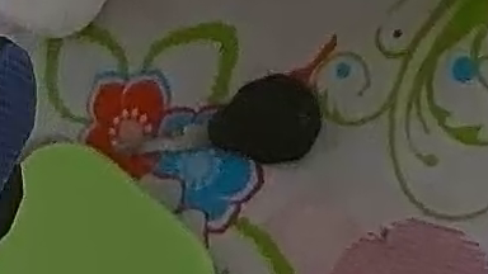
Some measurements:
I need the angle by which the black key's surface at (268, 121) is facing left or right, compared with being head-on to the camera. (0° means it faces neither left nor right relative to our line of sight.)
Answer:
Left by 11 degrees.
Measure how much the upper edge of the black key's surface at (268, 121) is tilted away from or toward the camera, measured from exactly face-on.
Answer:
Away by 5 degrees.
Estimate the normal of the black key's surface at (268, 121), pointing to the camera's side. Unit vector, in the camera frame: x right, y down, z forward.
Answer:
[-0.22, -0.06, -0.97]
